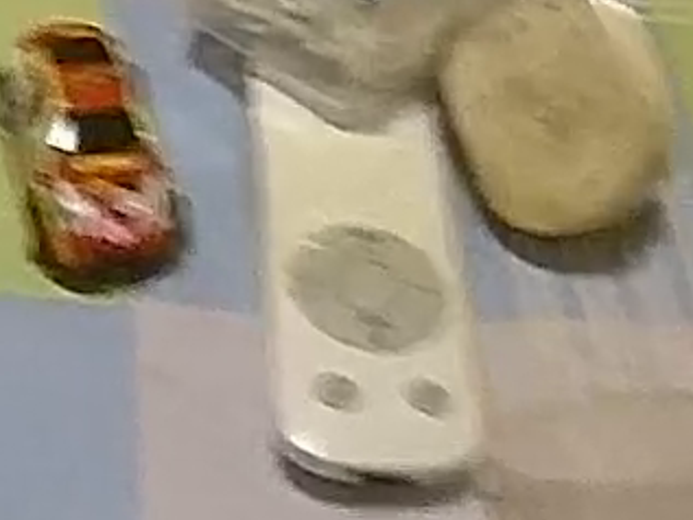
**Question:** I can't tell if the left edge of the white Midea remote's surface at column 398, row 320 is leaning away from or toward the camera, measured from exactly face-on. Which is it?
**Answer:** Toward.

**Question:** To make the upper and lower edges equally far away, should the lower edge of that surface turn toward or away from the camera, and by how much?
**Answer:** Turn it away from the camera by 39 degrees.

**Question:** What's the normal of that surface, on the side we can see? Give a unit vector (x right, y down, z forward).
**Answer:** x=0.20, y=-0.64, z=-0.74

